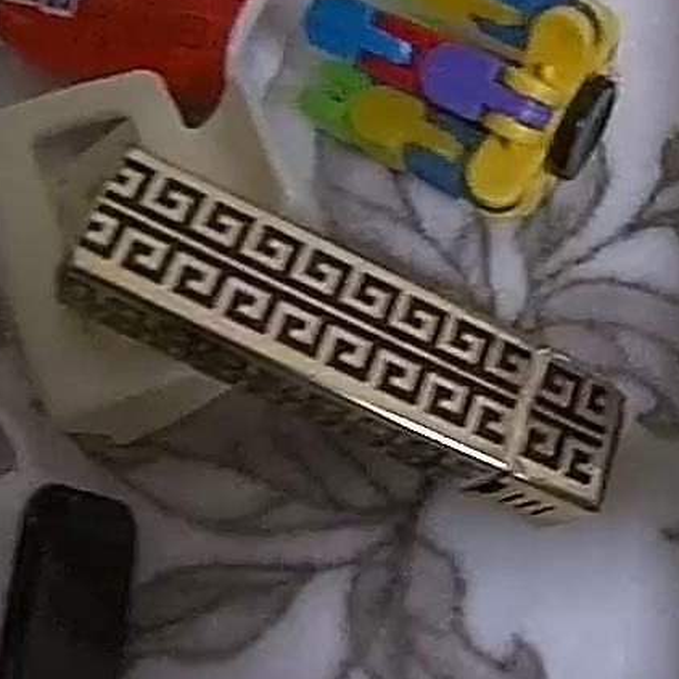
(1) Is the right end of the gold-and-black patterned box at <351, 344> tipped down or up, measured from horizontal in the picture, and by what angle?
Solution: Down by 25°.
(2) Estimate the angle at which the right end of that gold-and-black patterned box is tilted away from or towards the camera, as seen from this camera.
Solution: Away by 9°.
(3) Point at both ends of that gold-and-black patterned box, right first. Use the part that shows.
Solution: <618, 467> and <86, 216>
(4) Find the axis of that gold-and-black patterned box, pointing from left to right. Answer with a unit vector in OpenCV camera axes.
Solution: [0.90, 0.42, 0.13]
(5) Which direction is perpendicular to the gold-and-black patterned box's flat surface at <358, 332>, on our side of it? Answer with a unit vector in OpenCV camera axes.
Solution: [0.28, -0.29, -0.91]
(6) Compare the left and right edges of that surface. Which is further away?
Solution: Right.
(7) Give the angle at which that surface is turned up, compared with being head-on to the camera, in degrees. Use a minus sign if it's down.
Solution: 18
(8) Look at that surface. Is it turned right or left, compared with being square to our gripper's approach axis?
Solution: Right.
